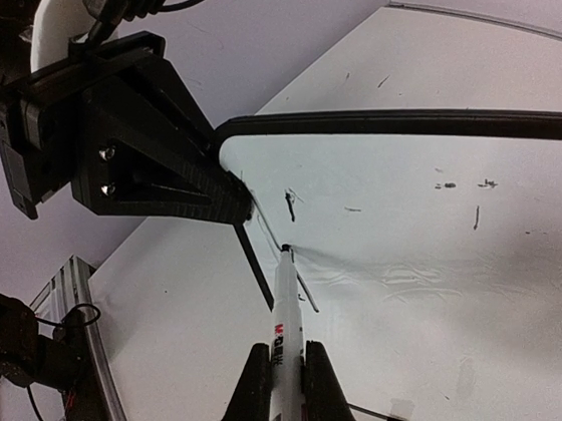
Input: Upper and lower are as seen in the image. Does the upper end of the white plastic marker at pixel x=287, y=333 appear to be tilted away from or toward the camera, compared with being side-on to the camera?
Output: Away.
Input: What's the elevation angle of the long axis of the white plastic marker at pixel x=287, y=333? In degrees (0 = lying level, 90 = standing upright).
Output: 24°.
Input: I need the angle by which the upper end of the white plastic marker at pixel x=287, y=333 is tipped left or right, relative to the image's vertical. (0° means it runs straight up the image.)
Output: Left by 1°.
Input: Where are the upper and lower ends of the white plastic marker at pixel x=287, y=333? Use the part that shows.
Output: x=285, y=246 and x=289, y=420
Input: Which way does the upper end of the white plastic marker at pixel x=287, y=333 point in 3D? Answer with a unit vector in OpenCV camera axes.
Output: (0.00, -0.45, 0.89)
